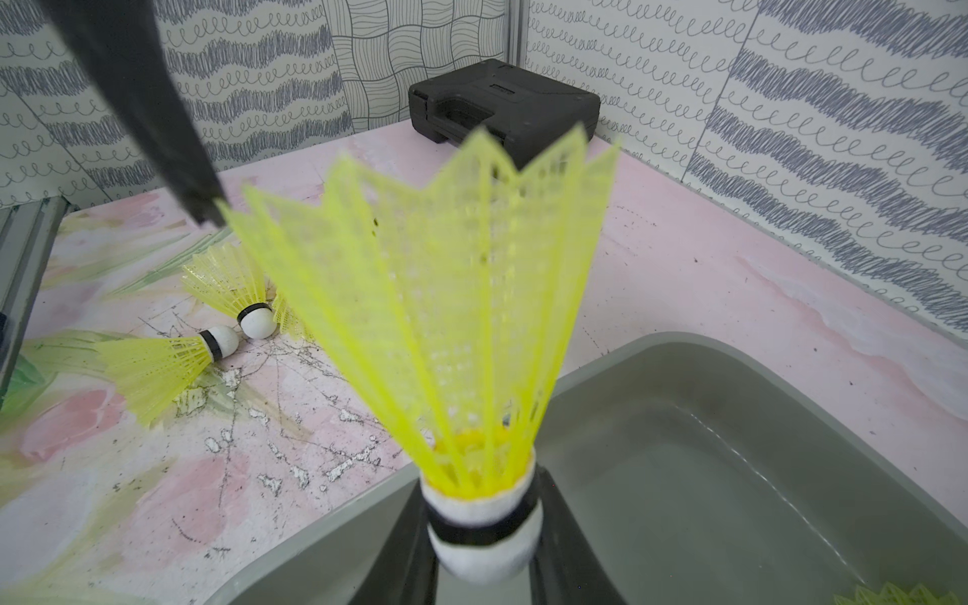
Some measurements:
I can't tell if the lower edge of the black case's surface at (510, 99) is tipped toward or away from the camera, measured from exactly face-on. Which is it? Toward.
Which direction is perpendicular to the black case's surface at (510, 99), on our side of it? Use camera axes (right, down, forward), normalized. x=-0.01, y=-0.64, z=-0.77
